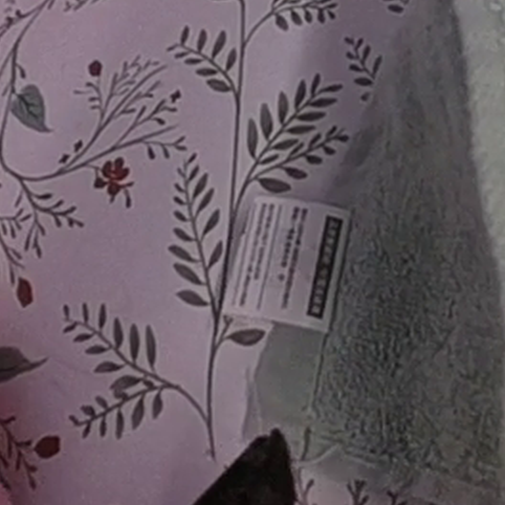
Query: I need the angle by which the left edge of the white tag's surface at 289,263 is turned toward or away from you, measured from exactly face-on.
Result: away by 24°
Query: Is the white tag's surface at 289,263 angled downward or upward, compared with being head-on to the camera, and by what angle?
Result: up by 21°
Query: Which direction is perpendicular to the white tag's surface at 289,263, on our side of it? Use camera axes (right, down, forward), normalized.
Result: (-0.43, -0.34, -0.83)
